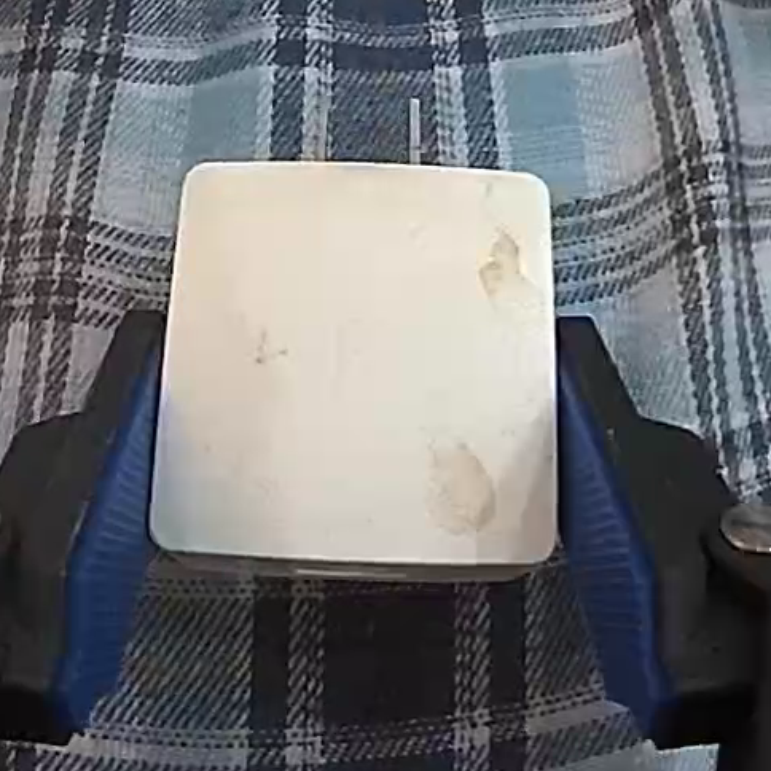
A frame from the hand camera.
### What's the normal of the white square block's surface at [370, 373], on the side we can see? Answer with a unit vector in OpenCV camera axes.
(0.02, -0.25, -0.97)

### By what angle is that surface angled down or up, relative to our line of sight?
15° up

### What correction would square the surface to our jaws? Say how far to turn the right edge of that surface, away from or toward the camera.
turn it 1° away from the camera

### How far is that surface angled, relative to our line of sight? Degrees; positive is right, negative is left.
0

